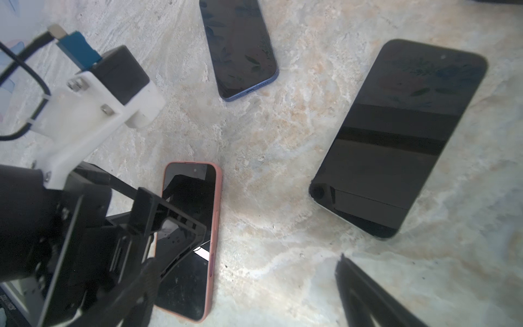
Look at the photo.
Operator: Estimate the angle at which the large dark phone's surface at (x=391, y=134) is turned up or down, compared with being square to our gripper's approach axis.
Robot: up by 36 deg
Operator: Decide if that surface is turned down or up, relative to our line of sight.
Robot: up
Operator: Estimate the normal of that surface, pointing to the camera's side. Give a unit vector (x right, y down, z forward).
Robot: x=-0.30, y=-0.15, z=-0.94
